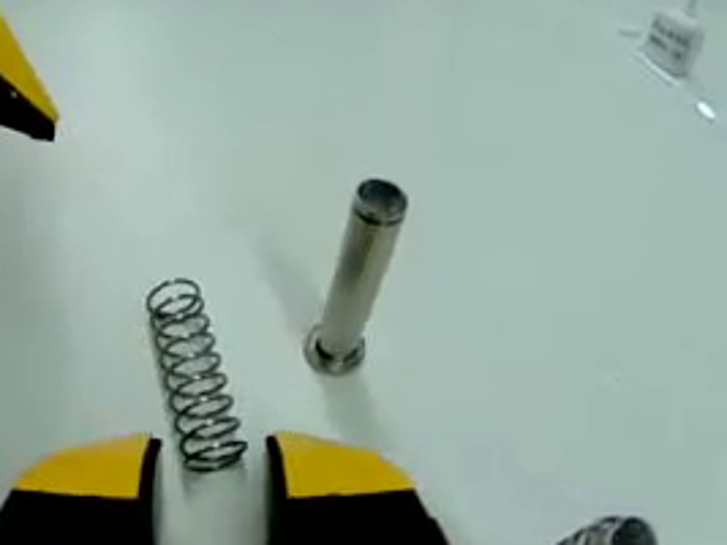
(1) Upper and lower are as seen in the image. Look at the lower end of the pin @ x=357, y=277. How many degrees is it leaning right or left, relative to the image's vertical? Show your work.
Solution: Ends: lower x=325, y=371; upper x=387, y=180
Result: Left by 18 deg
